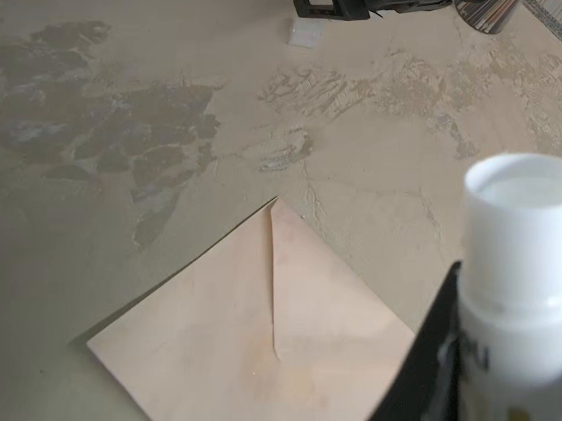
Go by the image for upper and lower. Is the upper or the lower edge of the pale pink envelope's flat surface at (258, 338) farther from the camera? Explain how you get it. Normal (right, down, forward): x=0.13, y=-0.38, z=-0.91
Result: upper
